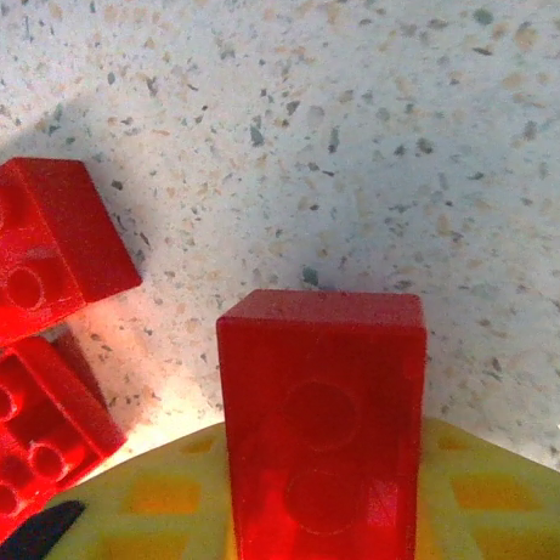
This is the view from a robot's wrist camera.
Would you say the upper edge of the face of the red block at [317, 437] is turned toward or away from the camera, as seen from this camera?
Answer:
toward
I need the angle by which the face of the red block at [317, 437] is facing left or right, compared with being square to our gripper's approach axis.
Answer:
5 deg left
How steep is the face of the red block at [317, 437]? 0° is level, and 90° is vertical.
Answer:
6 deg
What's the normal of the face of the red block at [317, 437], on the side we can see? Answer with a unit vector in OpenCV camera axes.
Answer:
(-0.18, 0.23, -0.96)
